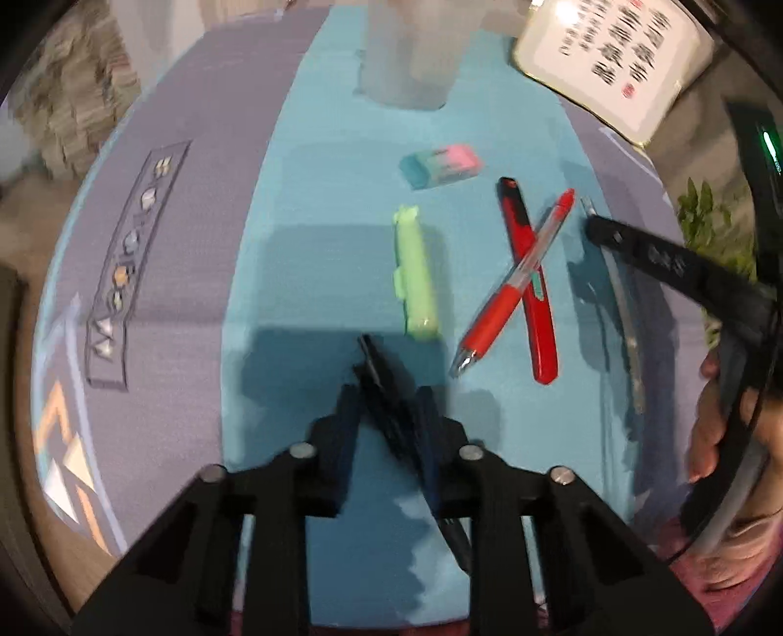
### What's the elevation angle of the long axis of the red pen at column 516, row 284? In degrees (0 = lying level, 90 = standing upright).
2 degrees

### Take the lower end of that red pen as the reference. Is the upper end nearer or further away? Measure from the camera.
further away

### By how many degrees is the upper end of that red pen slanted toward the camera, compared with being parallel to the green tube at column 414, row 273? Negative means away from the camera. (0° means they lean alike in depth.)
-24

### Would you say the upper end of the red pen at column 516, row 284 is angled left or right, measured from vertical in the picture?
right

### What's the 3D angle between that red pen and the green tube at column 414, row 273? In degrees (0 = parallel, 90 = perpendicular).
47 degrees

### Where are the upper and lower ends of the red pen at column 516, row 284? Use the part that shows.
column 572, row 189 and column 452, row 375

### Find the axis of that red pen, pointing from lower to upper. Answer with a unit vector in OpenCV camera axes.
(0.64, -0.71, 0.30)

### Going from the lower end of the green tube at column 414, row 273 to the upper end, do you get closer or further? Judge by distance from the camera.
further

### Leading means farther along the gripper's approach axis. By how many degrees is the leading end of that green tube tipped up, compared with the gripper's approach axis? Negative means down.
61

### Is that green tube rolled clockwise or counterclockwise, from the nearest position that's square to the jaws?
counterclockwise

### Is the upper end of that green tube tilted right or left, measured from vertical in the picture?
left

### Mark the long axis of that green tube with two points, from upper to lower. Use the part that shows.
column 403, row 206 and column 424, row 340

